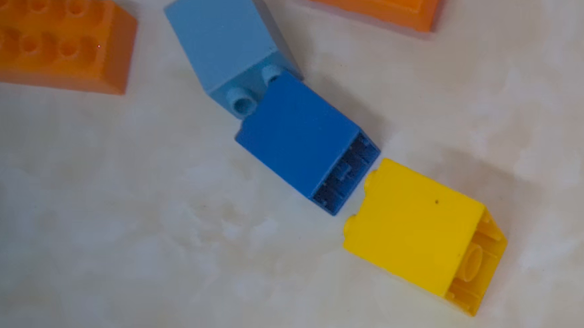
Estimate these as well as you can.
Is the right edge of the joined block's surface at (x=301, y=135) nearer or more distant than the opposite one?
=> Nearer.
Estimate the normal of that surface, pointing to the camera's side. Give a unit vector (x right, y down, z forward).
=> x=-0.54, y=-0.40, z=-0.74
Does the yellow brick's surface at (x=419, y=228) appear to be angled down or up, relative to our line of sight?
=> Up.
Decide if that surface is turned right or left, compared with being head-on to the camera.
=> Left.
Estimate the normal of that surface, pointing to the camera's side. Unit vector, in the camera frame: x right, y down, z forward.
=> x=-0.56, y=-0.41, z=-0.72
